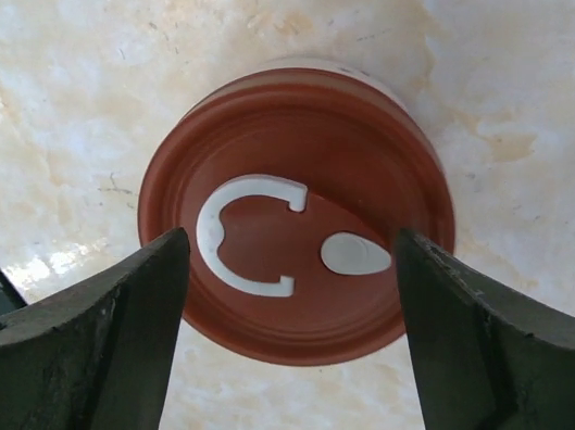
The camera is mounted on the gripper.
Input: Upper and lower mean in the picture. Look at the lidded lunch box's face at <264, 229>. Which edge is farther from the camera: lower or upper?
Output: lower
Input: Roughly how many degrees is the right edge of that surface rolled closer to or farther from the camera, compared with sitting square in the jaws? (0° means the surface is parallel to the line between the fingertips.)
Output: closer by 3 degrees
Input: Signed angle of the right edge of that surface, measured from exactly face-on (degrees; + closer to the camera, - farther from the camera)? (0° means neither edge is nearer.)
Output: 8
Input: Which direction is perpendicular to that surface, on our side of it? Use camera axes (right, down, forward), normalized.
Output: x=-0.08, y=0.42, z=-0.90
